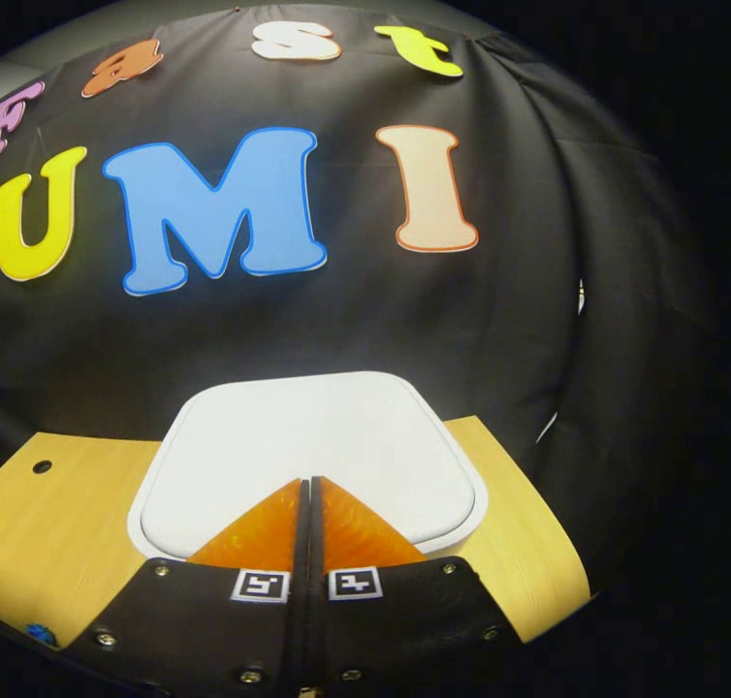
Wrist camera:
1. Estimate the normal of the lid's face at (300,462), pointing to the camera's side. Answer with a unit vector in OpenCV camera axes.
(0.01, -0.93, -0.37)
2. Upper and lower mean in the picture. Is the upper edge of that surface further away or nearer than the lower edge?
further away
